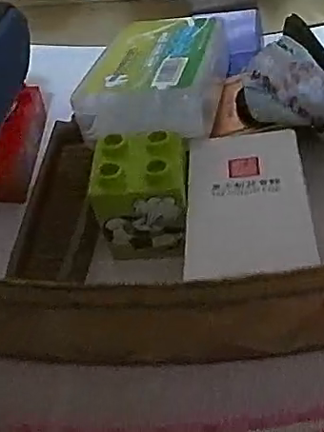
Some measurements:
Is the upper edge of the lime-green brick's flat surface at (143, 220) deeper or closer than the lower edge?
Closer.
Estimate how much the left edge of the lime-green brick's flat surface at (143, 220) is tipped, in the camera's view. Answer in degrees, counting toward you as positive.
-5
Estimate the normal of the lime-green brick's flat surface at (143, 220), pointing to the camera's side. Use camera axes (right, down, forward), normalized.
[-0.03, 0.72, -0.69]
